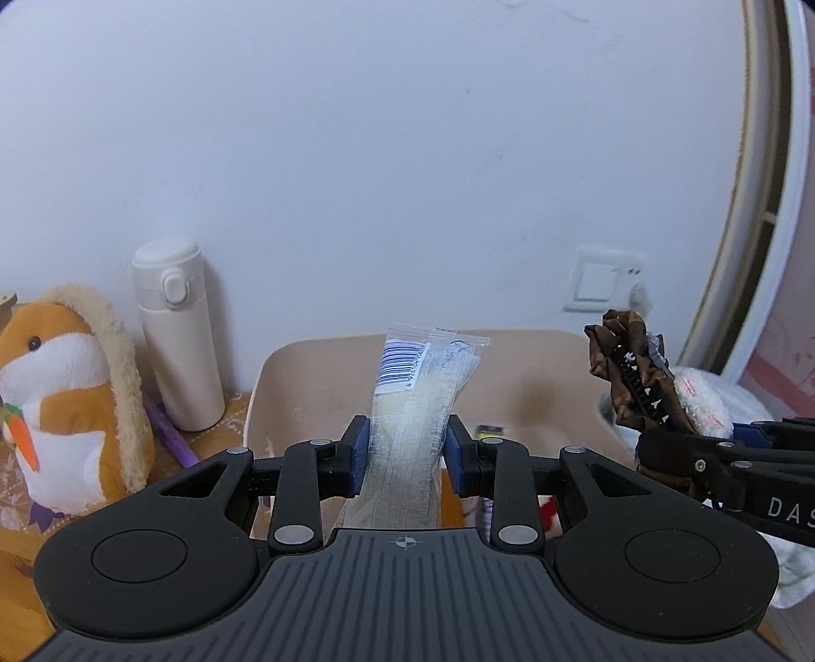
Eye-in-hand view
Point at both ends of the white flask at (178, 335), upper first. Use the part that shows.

(165, 238) and (201, 429)

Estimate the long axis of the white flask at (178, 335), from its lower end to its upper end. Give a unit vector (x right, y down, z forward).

x=0.12, y=-0.87, z=-0.48

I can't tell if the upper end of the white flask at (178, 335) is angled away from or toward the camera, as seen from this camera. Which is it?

toward the camera

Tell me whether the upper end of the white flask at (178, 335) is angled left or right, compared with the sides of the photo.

left

